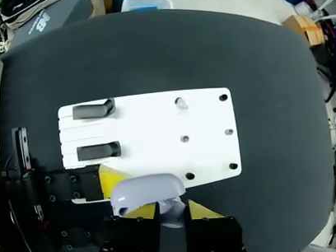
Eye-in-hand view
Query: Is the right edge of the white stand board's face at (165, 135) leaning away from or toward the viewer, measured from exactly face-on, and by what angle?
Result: away by 9°
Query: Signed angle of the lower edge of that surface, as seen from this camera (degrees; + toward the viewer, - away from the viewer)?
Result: 3
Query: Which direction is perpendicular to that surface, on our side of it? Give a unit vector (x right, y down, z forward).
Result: [0.16, -0.11, -0.98]
